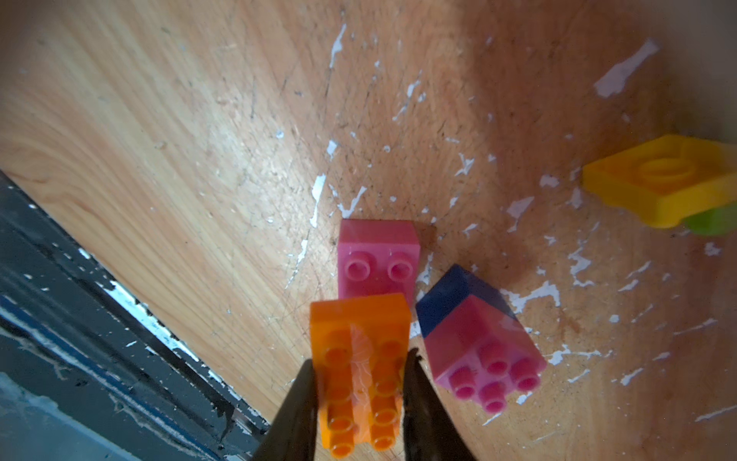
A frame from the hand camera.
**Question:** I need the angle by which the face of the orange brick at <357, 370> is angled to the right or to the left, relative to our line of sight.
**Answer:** 4 degrees to the right

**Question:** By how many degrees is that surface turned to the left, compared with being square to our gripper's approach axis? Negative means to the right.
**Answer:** -4

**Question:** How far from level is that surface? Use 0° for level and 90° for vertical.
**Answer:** 10 degrees

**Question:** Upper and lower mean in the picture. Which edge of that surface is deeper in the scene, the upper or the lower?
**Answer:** the lower edge

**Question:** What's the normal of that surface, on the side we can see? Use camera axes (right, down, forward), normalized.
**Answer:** x=0.09, y=0.33, z=-0.94

